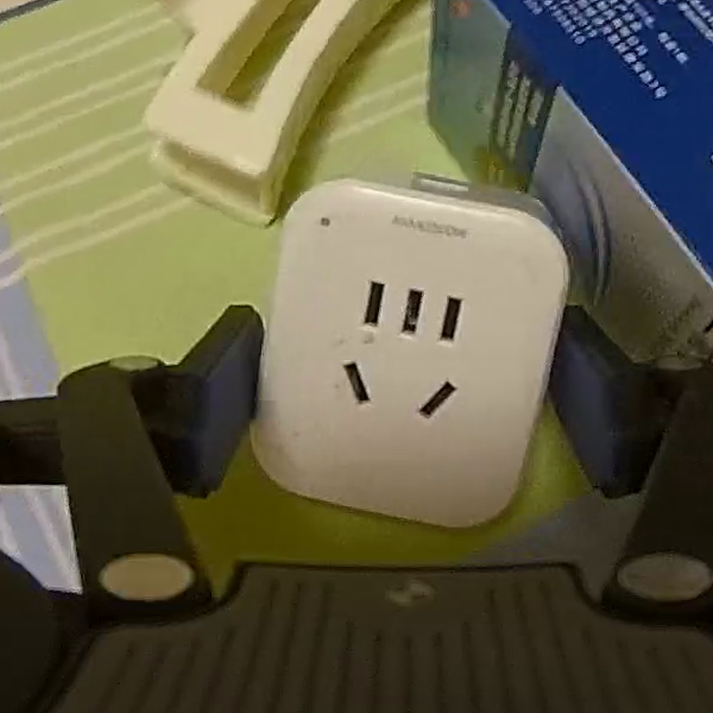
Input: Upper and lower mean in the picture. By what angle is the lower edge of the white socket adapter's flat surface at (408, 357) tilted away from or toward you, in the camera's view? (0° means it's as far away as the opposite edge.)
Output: Away by 5 degrees
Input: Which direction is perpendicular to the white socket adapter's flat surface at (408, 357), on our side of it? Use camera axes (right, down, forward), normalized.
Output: (-0.17, 0.08, -0.98)
